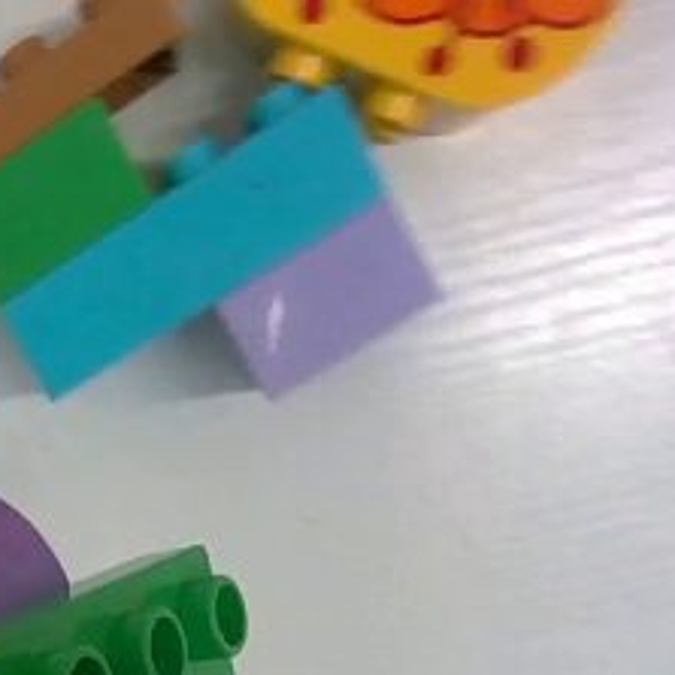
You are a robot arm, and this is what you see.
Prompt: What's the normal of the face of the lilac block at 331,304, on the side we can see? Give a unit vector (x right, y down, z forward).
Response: [0.16, 0.08, -0.98]

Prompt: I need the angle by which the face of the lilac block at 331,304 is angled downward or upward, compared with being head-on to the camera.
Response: Down by 3°

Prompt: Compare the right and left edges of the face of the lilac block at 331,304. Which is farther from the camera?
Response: Right

